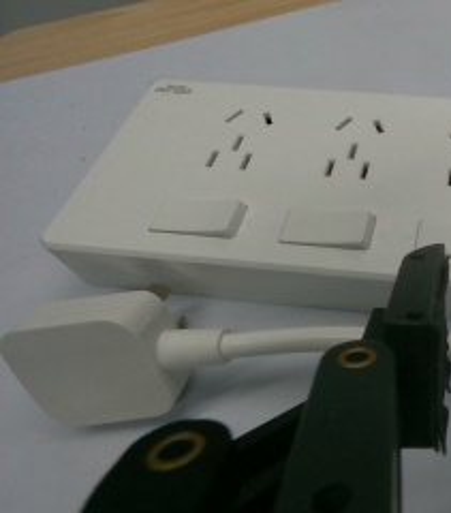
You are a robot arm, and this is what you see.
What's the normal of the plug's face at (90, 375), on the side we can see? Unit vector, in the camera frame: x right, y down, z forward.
(-0.31, 0.48, -0.82)
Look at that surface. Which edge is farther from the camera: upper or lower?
Lower
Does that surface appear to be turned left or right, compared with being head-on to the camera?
Left
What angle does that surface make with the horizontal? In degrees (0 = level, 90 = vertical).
62 degrees
